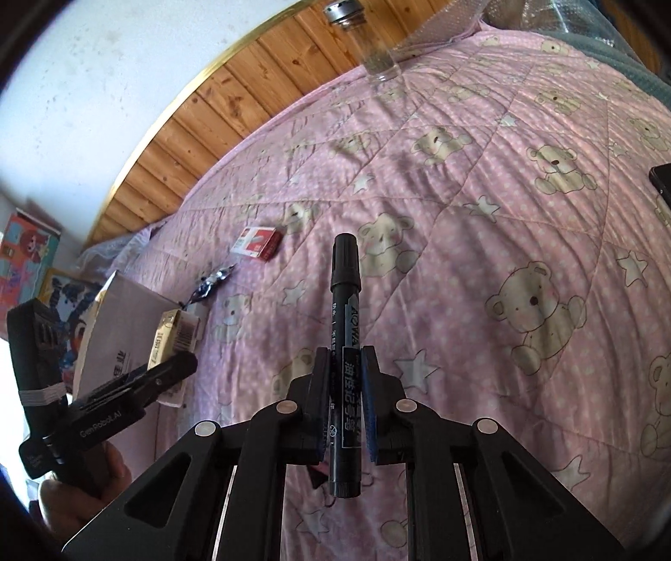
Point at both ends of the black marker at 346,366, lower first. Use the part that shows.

346,497 and 345,233

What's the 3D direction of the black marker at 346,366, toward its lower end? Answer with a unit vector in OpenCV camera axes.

[-0.01, 0.87, -0.50]

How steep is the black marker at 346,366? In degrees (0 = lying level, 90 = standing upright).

2 deg

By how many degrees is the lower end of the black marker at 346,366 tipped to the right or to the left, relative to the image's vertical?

0 deg

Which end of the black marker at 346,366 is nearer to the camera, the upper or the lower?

the lower end

